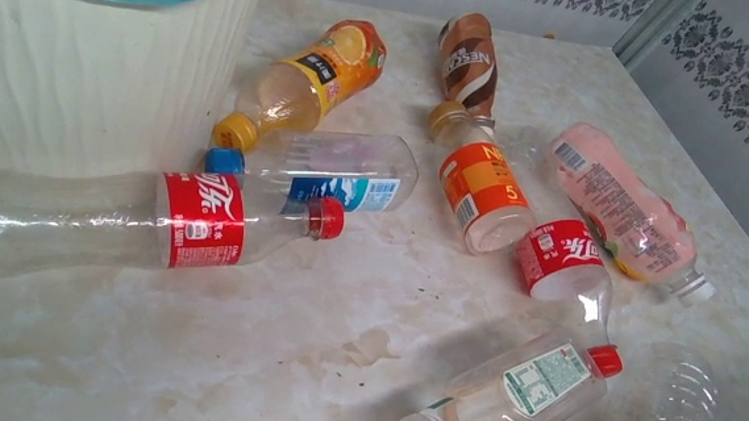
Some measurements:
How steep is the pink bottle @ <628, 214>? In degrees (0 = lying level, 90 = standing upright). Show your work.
Ends: upper <562, 133>; lower <699, 302>
Axis, lower to upper (right, down, forward): (-0.55, -0.79, 0.28)
Up: (0.41, -0.60, -0.69)
Result: 3°
